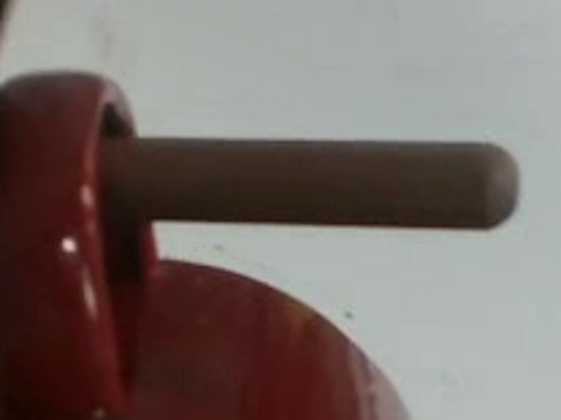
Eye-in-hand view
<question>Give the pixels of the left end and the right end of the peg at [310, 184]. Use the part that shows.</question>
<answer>[103, 179] and [519, 188]</answer>
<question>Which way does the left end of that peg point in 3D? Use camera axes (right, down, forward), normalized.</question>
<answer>[-0.98, -0.03, 0.18]</answer>
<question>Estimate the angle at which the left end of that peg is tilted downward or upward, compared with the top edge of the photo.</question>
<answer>up by 1 degree</answer>
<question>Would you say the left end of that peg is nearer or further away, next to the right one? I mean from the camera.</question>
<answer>further away</answer>
